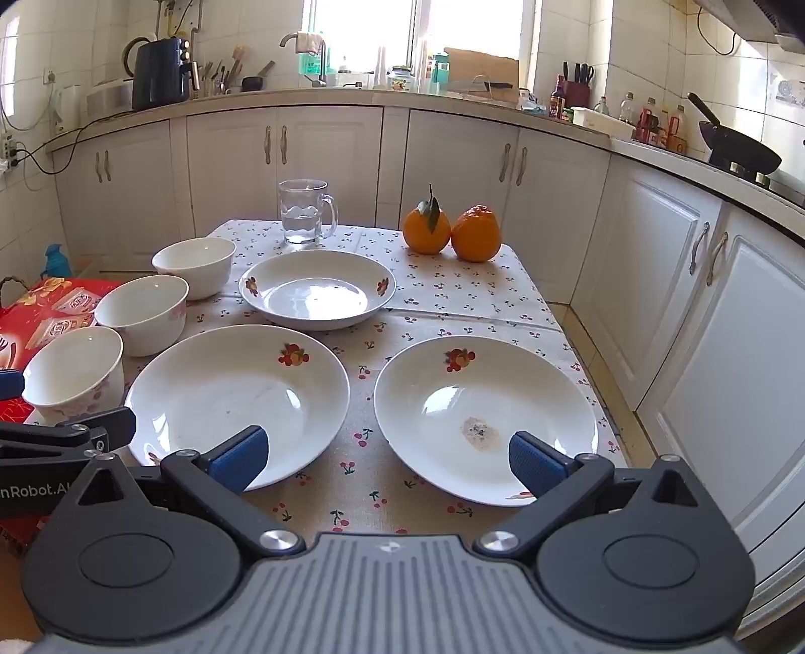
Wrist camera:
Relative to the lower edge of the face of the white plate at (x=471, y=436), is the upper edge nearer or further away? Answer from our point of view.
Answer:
further away
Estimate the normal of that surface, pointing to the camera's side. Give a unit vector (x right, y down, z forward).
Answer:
[0.06, -0.83, -0.55]
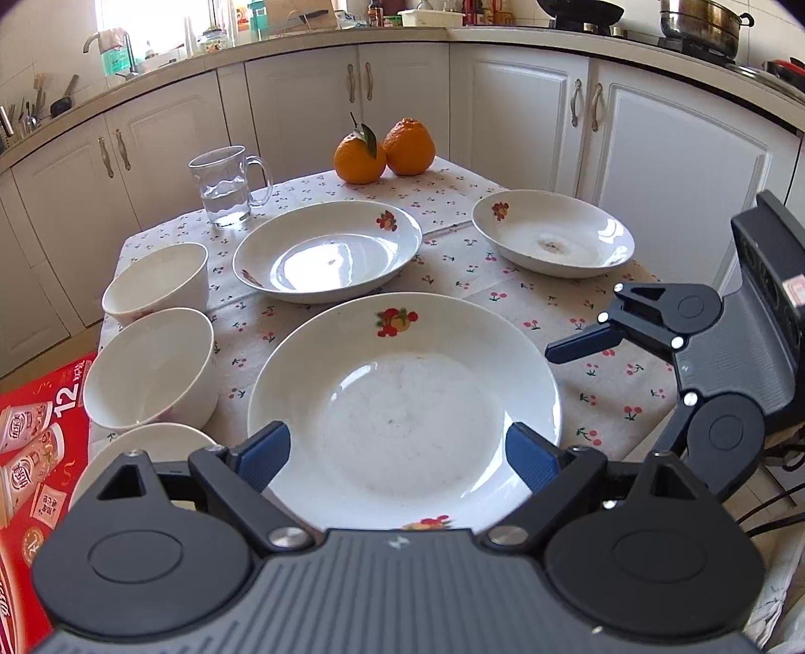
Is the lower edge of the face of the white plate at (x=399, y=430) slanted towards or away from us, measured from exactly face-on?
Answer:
towards
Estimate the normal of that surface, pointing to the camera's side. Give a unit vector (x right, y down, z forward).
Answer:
[0.01, -0.70, -0.71]
